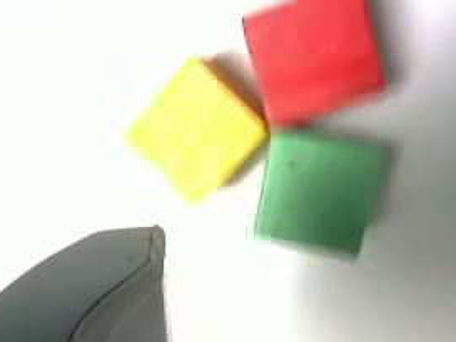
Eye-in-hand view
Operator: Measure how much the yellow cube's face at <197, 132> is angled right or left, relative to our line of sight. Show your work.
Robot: Normal (right, down, forward): (-0.15, 0.20, -0.97)
Result: left by 11 degrees
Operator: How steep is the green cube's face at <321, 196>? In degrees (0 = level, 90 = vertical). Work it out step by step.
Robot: Normal (right, down, forward): (-0.12, 0.16, -0.98)
Up: (-0.17, 0.14, -0.98)
Result: 3 degrees
